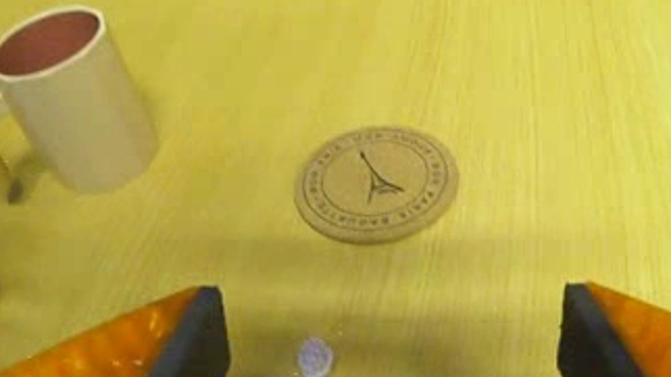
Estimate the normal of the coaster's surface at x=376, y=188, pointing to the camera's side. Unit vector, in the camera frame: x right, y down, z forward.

x=-0.16, y=-0.62, z=-0.77

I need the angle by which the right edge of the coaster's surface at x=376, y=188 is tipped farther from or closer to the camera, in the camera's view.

closer by 9°

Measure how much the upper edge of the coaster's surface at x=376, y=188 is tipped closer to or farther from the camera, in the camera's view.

farther by 39°

